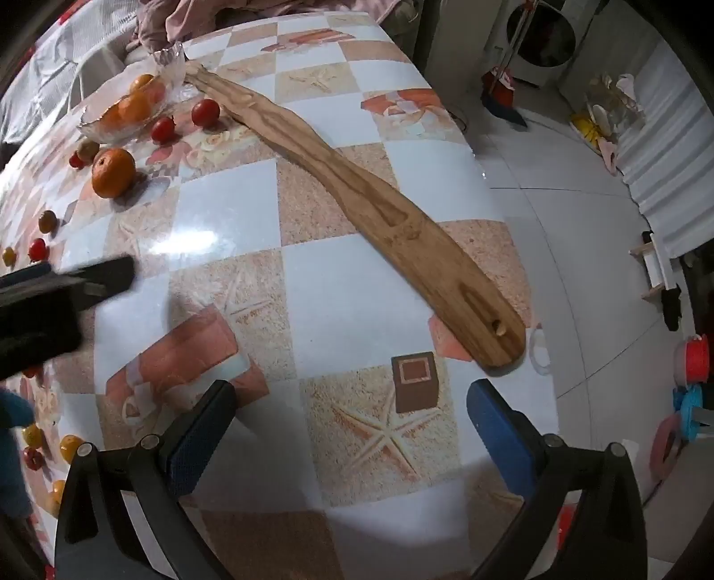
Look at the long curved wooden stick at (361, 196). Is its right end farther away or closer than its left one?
closer
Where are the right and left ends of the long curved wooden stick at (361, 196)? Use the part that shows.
(516, 359) and (181, 68)
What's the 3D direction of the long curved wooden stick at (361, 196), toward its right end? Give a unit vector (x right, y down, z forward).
(0.65, 0.72, -0.23)
